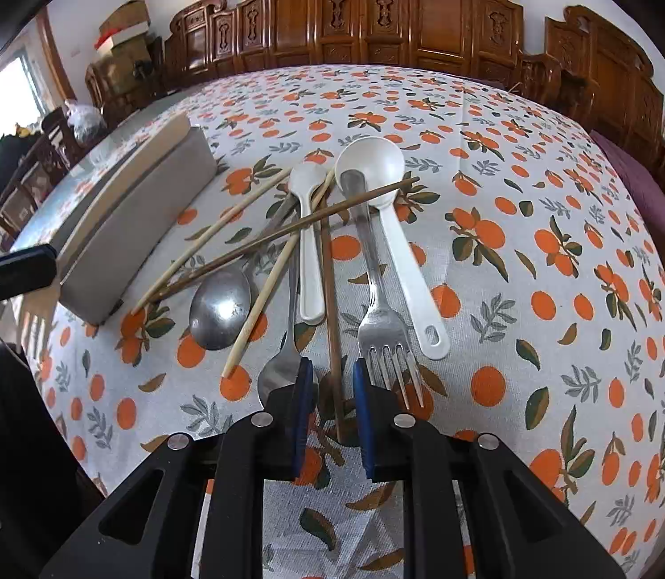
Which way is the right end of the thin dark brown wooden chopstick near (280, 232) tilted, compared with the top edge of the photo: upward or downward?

up

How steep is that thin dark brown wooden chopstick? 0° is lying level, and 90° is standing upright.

6°

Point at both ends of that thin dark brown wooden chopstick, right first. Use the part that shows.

(419, 178) and (149, 302)

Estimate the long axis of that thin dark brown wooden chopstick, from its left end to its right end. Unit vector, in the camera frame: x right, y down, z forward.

x=0.91, y=-0.40, z=0.02

